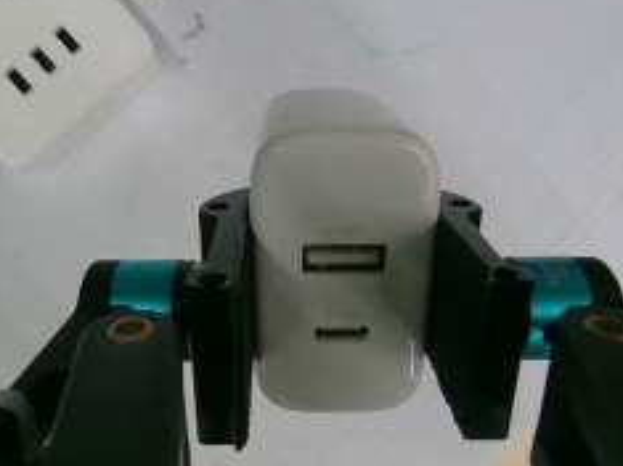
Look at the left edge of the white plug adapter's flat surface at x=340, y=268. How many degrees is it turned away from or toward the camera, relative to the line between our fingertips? toward by 1°
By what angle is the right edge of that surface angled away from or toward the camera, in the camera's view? away by 7°
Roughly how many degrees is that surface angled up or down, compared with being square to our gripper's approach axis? up by 1°
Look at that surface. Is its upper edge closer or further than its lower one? closer
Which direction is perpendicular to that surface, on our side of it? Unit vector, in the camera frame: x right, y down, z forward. (0.07, 0.28, -0.96)
